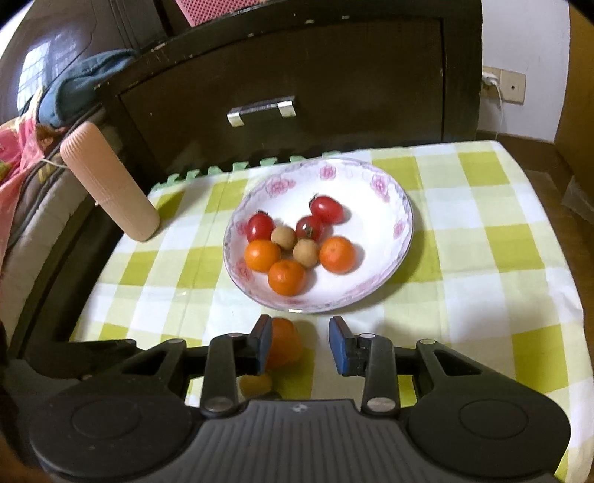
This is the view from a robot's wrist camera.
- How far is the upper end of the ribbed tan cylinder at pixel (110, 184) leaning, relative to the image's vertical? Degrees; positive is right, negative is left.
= -38
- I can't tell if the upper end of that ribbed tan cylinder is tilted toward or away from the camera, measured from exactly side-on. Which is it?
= Toward.
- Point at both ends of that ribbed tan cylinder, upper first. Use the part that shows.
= (72, 132) and (152, 234)
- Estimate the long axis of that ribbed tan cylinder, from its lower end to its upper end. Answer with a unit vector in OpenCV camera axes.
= (-0.22, -0.60, -0.77)
